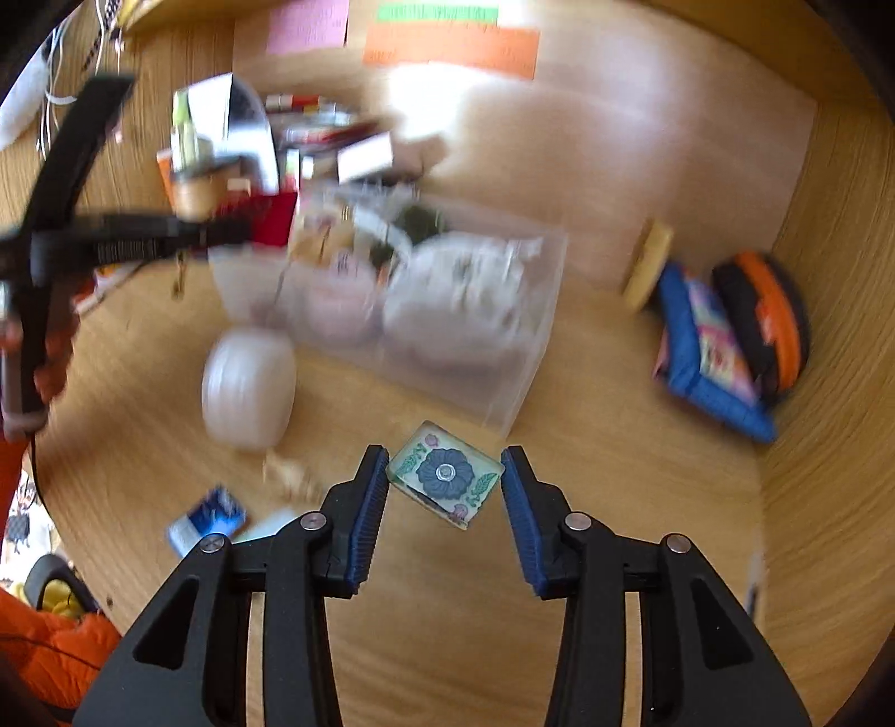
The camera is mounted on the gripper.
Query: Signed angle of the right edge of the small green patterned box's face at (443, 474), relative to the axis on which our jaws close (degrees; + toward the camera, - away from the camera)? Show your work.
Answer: Normal (right, down, forward): x=0.01, y=-0.57, z=-0.82
Line between the fingertips: x=1.00, y=0.00, z=0.02
Result: 1
